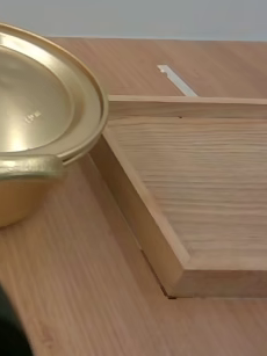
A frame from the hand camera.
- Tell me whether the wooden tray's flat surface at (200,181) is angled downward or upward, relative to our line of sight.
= Upward.
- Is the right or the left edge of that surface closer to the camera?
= The left edge.
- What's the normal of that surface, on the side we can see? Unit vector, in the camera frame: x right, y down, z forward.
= x=0.32, y=-0.72, z=-0.62
